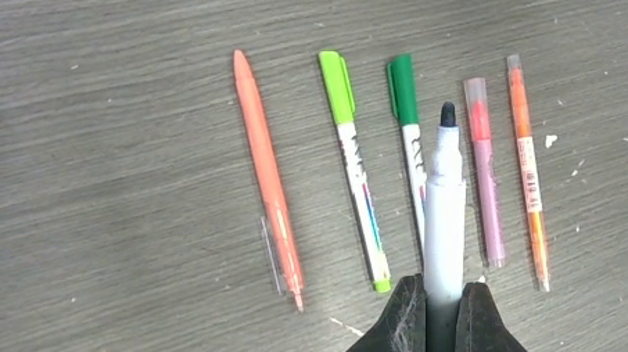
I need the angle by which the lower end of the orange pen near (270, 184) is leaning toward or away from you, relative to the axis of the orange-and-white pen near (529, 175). 0°
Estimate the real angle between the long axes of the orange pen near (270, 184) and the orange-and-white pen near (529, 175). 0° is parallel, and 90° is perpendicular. 4°
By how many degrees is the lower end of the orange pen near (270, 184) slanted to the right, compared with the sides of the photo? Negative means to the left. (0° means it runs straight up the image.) 13
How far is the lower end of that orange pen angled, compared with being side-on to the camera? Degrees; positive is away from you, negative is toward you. -4
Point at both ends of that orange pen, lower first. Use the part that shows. (301, 311) and (238, 50)
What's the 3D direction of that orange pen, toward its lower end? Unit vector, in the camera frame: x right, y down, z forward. [0.22, 0.97, -0.06]
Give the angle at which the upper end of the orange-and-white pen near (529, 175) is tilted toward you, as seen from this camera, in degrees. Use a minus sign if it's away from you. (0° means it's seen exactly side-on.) -1
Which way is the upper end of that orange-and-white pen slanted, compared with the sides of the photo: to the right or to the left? to the left
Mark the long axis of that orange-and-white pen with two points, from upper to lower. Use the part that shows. (512, 55) and (545, 291)
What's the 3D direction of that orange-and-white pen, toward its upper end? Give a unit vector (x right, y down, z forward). [-0.15, -0.99, 0.07]
